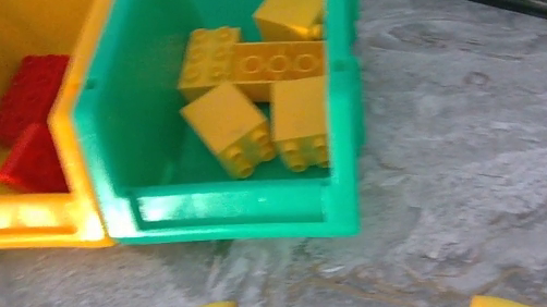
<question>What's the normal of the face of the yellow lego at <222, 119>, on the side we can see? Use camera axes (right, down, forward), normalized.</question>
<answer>x=-0.23, y=-0.48, z=-0.84</answer>
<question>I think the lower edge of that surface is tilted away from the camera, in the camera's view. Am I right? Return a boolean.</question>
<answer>false</answer>
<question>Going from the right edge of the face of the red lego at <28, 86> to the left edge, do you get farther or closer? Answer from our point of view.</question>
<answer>farther</answer>
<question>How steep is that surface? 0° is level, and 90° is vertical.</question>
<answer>3°</answer>
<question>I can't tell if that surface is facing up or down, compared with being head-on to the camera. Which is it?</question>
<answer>up</answer>
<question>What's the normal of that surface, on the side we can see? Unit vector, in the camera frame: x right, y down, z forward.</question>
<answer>x=-0.22, y=-0.48, z=-0.85</answer>
